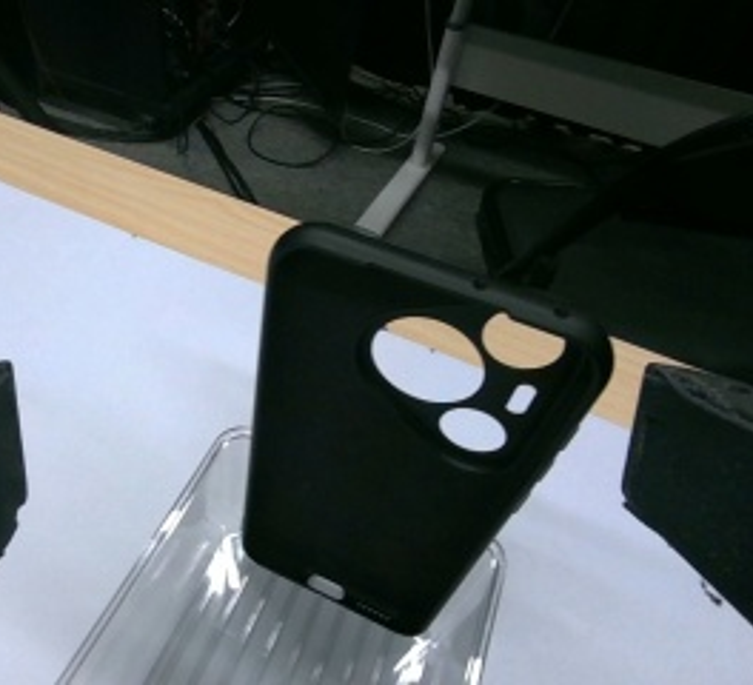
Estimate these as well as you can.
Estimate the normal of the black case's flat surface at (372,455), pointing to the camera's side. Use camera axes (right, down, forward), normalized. x=-0.23, y=0.65, z=-0.73
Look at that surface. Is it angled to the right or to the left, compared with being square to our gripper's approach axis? To the left.
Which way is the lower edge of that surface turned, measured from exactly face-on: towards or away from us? Away from us.
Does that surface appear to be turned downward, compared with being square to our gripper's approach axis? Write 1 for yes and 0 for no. 1
